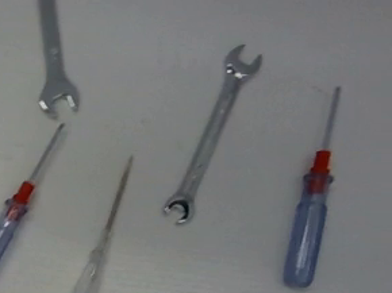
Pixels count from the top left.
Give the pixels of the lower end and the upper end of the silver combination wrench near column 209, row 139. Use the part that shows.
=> column 173, row 222 and column 249, row 46
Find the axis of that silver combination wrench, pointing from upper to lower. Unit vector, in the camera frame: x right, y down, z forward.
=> x=-0.33, y=0.87, z=-0.37
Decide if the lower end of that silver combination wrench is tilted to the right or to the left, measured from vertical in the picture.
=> left
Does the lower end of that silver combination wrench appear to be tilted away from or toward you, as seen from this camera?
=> toward
